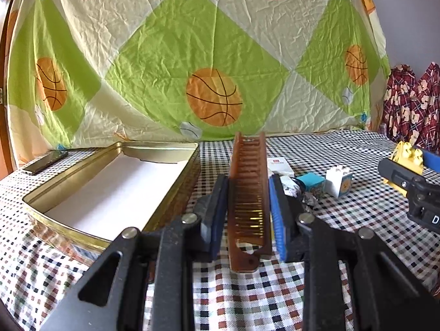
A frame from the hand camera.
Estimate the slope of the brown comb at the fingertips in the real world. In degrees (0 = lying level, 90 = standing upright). 33°
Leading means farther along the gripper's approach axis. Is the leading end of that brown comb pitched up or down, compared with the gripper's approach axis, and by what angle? Up by 31°
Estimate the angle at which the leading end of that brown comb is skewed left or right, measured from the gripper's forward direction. Right by 2°
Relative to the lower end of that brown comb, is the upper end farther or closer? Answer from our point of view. Farther
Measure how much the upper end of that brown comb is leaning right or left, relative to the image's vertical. Right by 2°
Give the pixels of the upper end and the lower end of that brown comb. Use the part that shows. [250, 132] and [246, 273]
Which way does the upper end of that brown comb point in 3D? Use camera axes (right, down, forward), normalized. (0.11, -0.83, 0.55)
